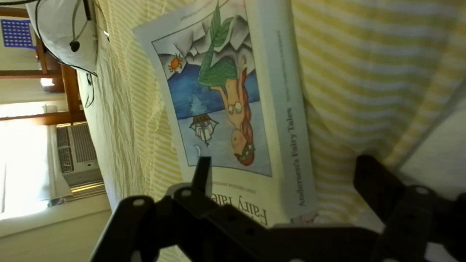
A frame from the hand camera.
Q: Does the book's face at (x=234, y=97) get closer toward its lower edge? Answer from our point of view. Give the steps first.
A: Normal (right, down, forward): (-0.60, 0.35, -0.72)
Result: No.
